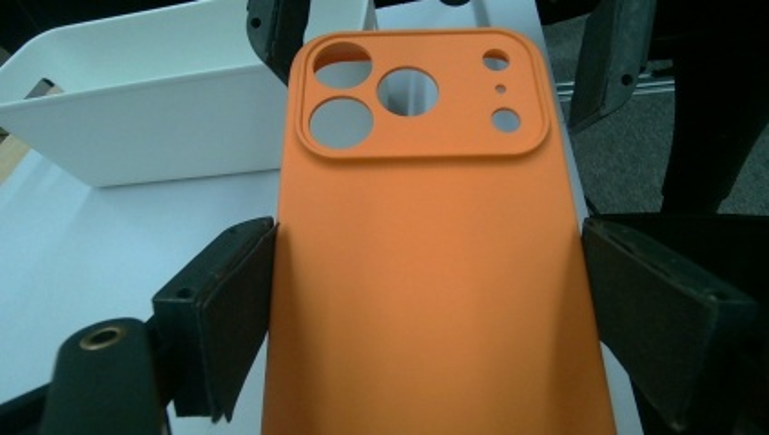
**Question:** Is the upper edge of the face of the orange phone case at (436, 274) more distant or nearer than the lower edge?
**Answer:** More distant

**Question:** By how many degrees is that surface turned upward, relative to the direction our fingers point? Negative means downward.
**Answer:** 39

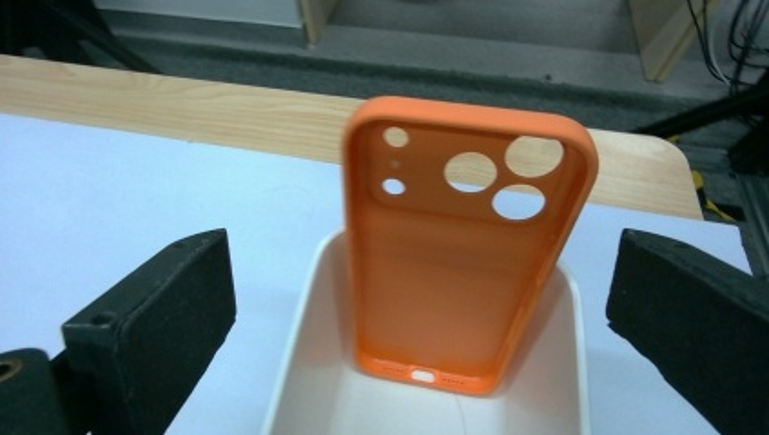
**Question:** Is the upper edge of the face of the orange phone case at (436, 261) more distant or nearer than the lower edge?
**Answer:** Nearer

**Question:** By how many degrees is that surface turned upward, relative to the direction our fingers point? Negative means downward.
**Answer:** -22

